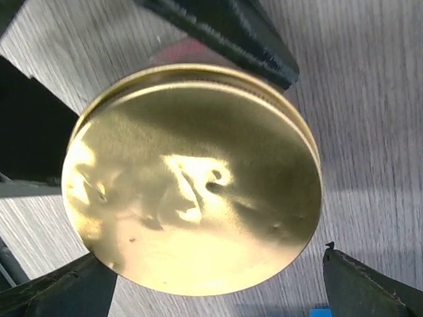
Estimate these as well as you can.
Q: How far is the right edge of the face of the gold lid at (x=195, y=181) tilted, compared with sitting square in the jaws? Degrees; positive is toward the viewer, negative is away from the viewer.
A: 1
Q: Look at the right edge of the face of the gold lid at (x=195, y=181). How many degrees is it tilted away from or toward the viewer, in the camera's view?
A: Toward by 6°.
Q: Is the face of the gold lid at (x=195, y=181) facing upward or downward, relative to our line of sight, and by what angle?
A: Down by 30°.
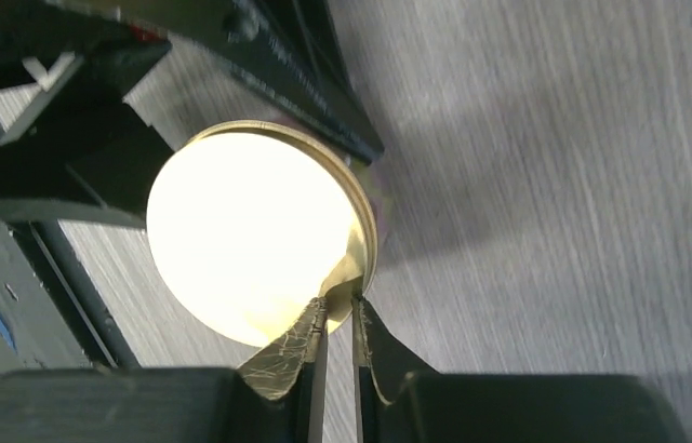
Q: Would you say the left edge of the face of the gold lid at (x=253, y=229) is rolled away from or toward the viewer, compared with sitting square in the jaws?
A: Away.
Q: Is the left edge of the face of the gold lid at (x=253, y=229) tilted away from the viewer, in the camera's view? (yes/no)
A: Yes.
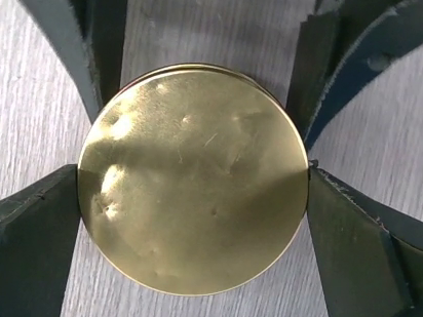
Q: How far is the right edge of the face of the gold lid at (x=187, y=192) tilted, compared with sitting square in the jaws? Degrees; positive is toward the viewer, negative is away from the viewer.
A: -1
